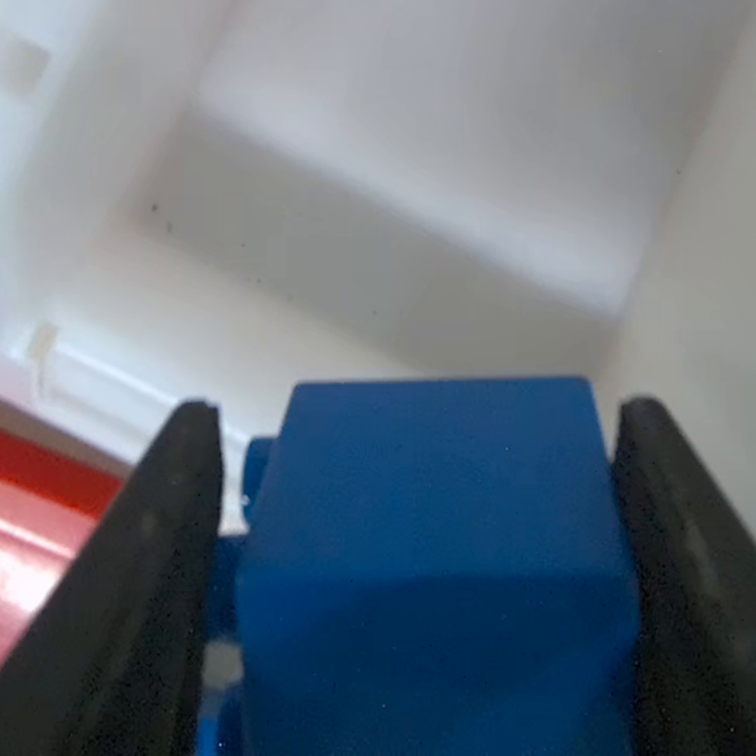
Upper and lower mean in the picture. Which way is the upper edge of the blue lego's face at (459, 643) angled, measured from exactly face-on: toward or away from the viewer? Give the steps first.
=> Normal (right, down, forward): x=-0.02, y=0.44, z=-0.90
Result: Toward
